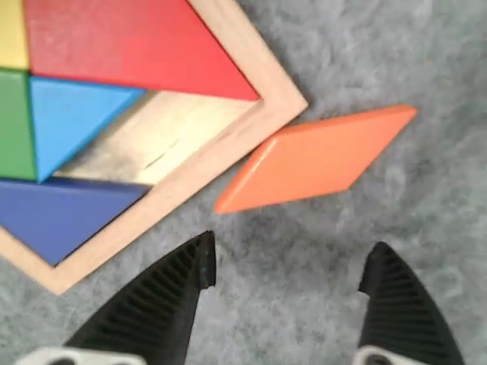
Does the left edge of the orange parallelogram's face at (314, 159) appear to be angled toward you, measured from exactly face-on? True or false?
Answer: true
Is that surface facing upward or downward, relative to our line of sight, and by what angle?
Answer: 28° downward
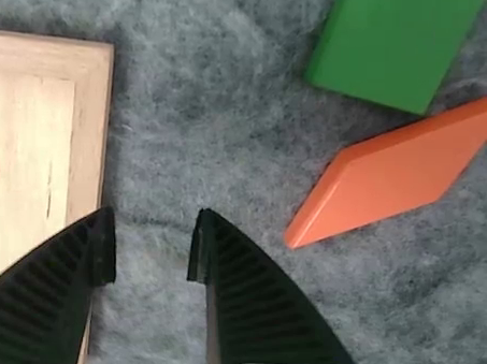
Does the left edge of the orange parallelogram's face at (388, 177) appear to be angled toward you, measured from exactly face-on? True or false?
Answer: true
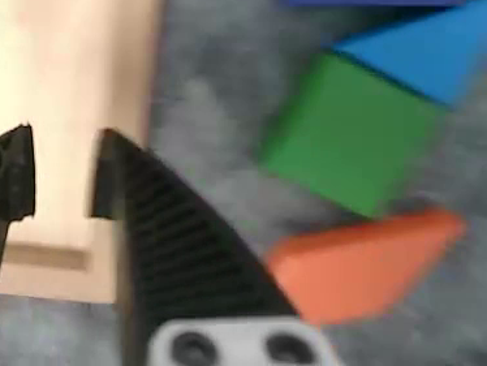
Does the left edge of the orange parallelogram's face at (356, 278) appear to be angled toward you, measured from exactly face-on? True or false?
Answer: true
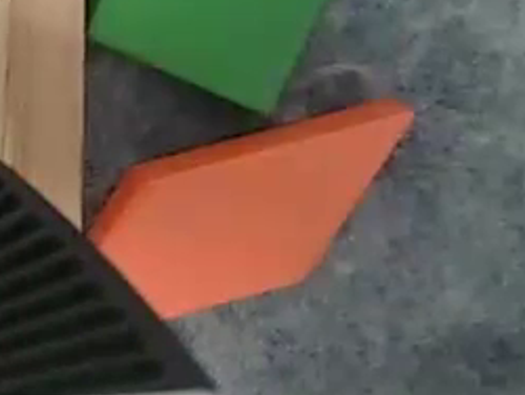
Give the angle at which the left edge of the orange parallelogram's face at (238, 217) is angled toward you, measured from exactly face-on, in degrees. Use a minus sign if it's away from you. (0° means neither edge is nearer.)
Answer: 26
